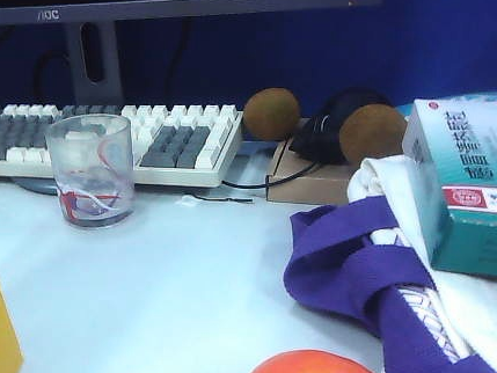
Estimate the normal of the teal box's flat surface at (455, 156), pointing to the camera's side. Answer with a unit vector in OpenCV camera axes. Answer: x=-0.03, y=-0.85, z=-0.52
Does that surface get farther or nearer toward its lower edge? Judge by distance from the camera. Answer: Nearer
